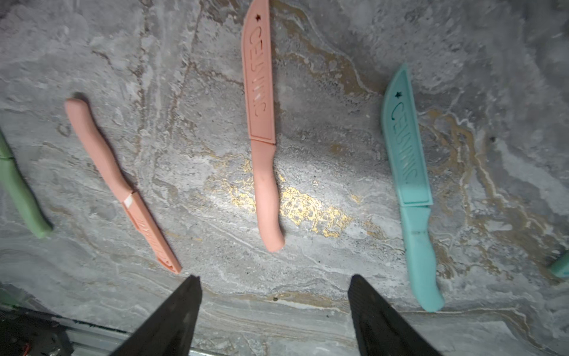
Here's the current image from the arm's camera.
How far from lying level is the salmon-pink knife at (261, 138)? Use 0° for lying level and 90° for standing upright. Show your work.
Ends: upper (252, 0); lower (269, 251)
Axis, lower to upper (right, down, forward): x=-0.04, y=-0.95, z=-0.30
Up: x=-0.14, y=0.34, z=-0.93
Result: 2°
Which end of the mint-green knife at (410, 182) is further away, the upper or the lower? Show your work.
Ends: upper (392, 68); lower (429, 311)
Axis, lower to upper (right, down, forward): x=-0.28, y=-0.93, z=-0.24
Result: the lower end
